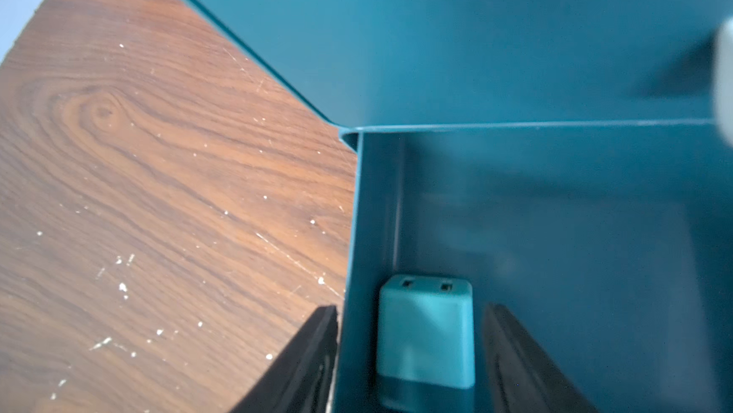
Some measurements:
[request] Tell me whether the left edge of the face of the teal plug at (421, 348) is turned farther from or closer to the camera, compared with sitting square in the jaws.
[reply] Farther
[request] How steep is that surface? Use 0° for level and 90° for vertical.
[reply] 2°
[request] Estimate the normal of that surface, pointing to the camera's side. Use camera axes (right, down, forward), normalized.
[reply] x=-0.28, y=-0.14, z=-0.95
